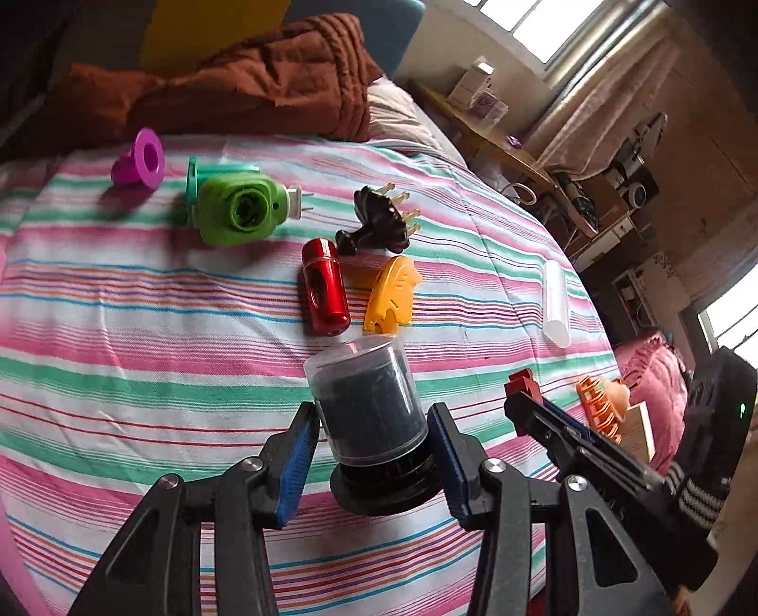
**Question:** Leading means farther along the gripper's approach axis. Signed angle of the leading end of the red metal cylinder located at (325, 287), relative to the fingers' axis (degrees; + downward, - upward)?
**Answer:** -54

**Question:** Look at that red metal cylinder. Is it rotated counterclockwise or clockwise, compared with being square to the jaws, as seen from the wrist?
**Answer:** Counterclockwise

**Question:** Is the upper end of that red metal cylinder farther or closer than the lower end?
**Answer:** Farther

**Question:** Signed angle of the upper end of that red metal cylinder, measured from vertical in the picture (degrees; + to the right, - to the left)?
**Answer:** -8

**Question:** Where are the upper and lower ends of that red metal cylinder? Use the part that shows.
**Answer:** (319, 237) and (333, 336)

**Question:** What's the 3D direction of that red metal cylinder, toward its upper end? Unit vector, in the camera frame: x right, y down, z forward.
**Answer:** x=-0.20, y=-0.89, z=0.41

